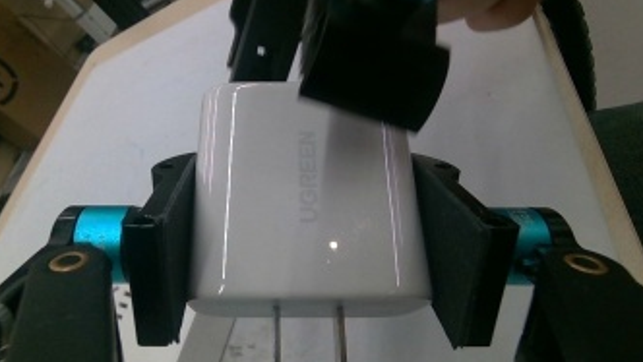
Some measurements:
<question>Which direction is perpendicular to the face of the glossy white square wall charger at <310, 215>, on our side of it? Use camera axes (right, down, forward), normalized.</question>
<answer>x=0.10, y=-0.34, z=-0.94</answer>
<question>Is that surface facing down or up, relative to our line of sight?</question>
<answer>up</answer>
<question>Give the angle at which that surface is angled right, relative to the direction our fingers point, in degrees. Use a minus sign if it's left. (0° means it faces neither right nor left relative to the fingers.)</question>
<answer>-2</answer>
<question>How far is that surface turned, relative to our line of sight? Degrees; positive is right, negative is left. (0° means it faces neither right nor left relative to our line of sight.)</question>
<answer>4</answer>
